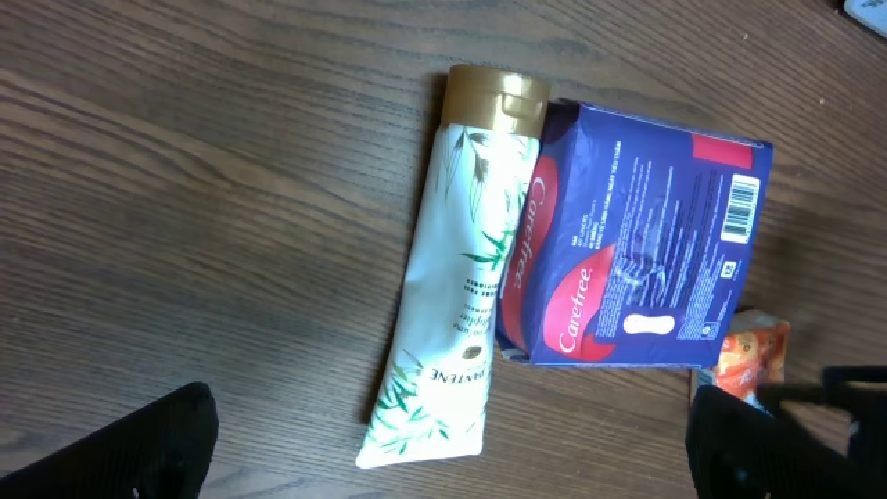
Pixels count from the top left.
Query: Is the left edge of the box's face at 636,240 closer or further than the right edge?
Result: Closer
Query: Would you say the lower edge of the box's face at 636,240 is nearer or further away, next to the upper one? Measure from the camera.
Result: Further away
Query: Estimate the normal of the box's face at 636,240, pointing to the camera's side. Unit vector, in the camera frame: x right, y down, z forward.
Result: x=0.22, y=0.19, z=-0.96
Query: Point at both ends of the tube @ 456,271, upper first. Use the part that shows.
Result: 494,68 and 417,480
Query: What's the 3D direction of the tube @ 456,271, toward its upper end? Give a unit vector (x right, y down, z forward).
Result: x=0.17, y=-0.95, z=-0.26
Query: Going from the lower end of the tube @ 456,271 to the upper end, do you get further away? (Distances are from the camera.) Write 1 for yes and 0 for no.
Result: 0
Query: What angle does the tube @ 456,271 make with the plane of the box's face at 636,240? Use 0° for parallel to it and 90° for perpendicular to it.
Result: 6°
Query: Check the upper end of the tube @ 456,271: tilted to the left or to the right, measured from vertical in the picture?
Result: Right
